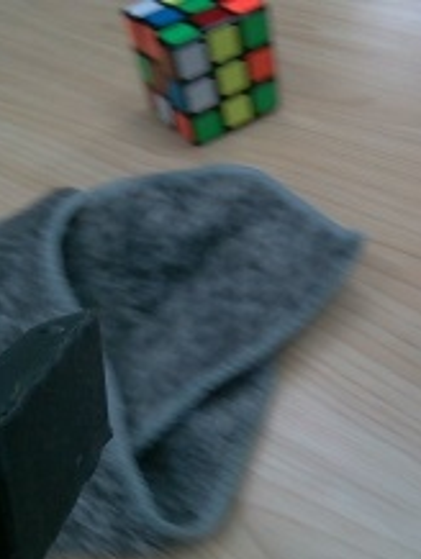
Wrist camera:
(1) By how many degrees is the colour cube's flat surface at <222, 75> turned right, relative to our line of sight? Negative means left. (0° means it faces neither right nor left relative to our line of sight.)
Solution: 31
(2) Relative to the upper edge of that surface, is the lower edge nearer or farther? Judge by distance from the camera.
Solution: Farther.
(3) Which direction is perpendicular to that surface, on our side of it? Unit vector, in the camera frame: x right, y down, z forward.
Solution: (0.49, 0.54, -0.68)
